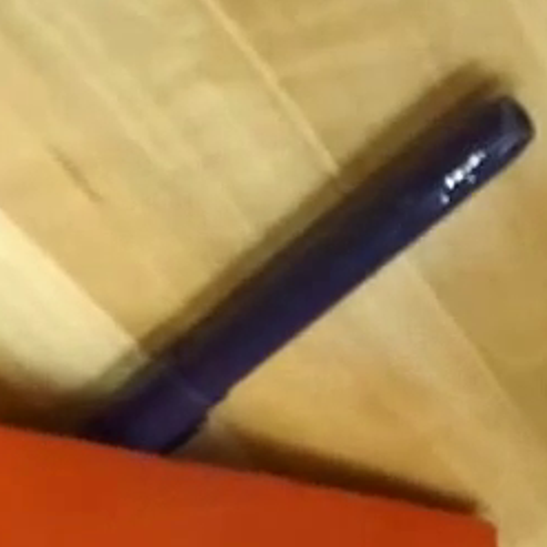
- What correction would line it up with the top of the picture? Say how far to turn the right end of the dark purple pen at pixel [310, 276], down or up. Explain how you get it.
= Ends: right [520, 104]; left [96, 452]
Result: turn it 39 degrees down
